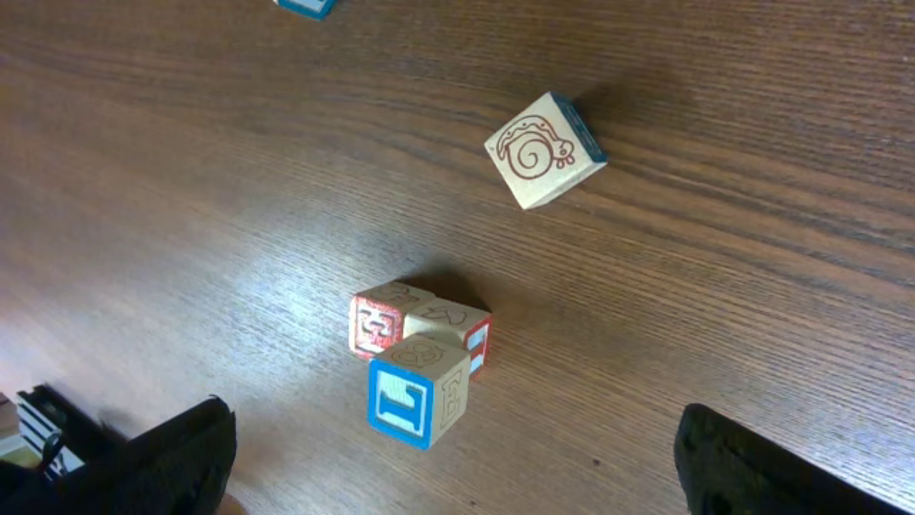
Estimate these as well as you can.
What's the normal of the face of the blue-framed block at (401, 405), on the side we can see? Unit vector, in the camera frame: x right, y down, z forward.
(-0.46, 0.19, -0.87)
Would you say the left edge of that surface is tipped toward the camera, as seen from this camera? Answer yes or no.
No
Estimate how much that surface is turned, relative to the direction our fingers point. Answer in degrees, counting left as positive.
28
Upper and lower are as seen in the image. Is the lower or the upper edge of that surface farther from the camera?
The lower edge
